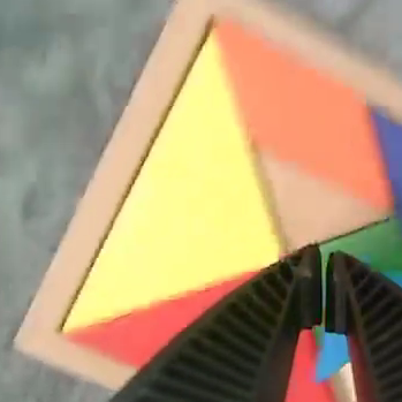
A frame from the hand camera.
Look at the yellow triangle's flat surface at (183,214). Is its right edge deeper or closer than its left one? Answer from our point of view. Closer.
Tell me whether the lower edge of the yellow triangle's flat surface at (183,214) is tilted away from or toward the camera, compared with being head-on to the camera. Away.
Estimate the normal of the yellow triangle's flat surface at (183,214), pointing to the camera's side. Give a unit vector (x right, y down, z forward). (-0.24, 0.12, -0.96)
